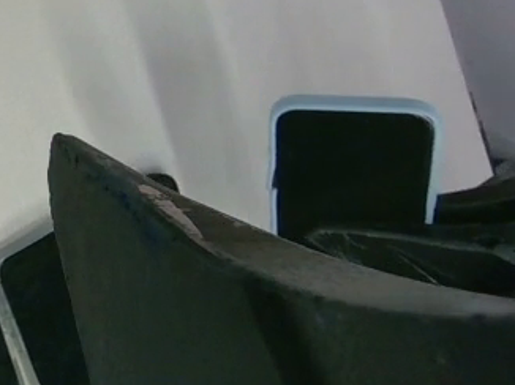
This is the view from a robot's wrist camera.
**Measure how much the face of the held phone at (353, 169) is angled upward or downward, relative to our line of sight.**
37° downward

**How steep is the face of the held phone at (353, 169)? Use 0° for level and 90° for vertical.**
62°

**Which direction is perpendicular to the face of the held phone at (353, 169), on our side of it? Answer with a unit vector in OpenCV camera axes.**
[-0.10, 0.63, -0.77]

